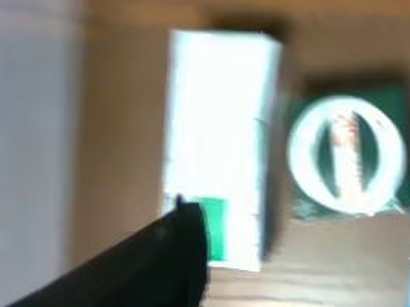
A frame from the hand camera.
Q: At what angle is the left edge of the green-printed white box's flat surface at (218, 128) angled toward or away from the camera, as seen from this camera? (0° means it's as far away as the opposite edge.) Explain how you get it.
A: Normal (right, down, forward): (-0.39, 0.07, -0.92)
Result: 22° away from the camera
